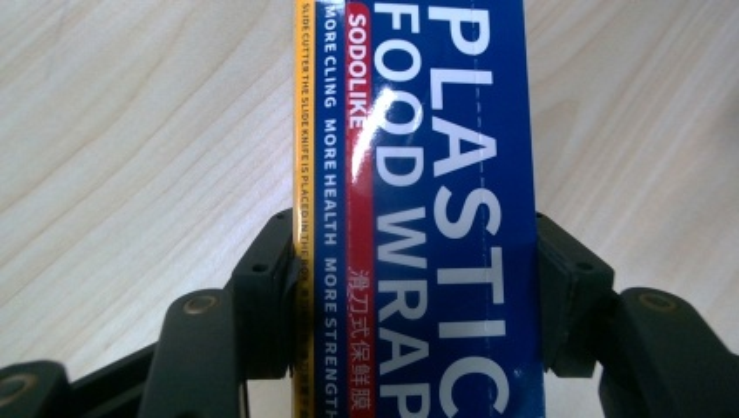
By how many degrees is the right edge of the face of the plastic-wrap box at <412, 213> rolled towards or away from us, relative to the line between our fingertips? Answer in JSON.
{"direction": "towards", "degrees": 1}
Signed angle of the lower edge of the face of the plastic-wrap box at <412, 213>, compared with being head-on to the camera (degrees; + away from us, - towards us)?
-6
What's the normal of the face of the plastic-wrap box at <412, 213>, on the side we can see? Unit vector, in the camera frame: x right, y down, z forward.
[-0.01, -0.11, -0.99]
